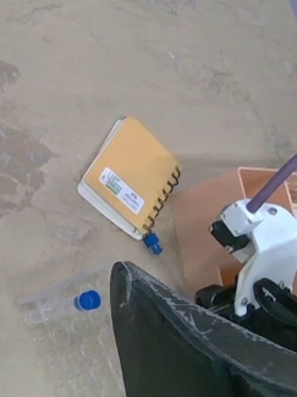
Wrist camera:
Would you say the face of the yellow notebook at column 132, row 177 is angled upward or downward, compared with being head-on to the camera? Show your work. Normal (right, down, forward): [0.61, -0.35, -0.72]
Result: Upward
